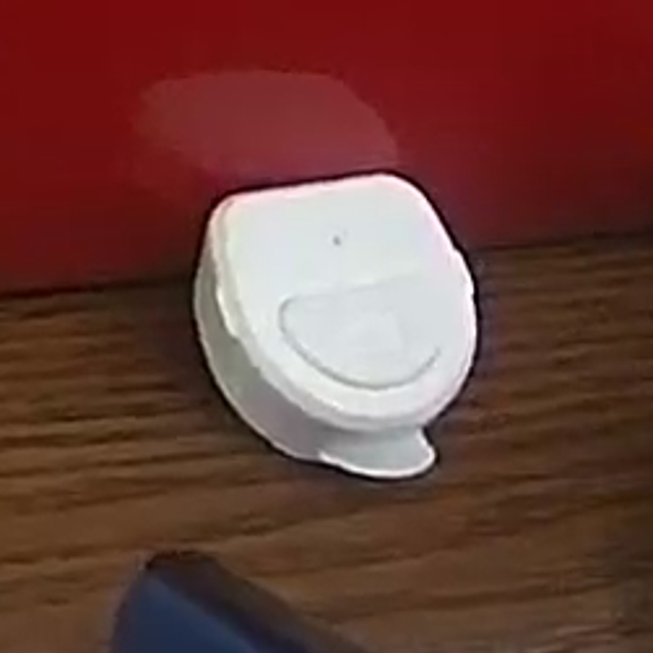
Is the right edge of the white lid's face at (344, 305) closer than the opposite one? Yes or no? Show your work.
Normal (right, down, forward): [0.37, -0.49, -0.79]
Result: no
